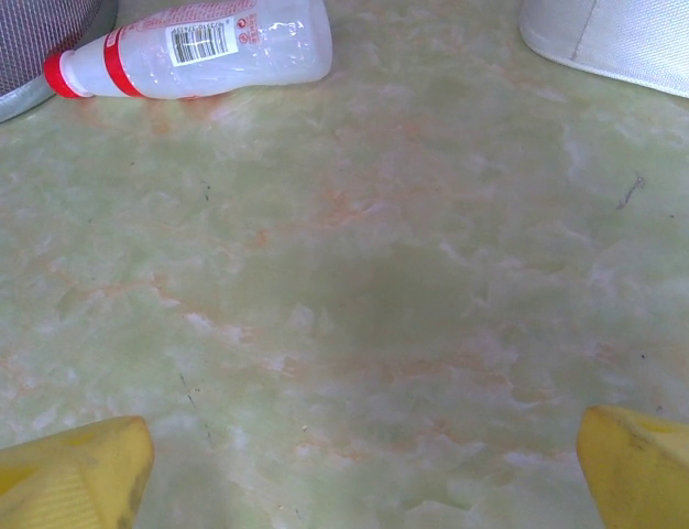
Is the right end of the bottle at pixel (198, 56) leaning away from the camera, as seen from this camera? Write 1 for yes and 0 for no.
0

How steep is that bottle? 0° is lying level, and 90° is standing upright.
1 deg

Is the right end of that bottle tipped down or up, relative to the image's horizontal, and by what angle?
up by 5 deg

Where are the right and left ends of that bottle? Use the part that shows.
(331, 44) and (42, 69)

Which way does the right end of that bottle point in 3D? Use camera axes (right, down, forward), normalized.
x=0.99, y=-0.01, z=-0.17

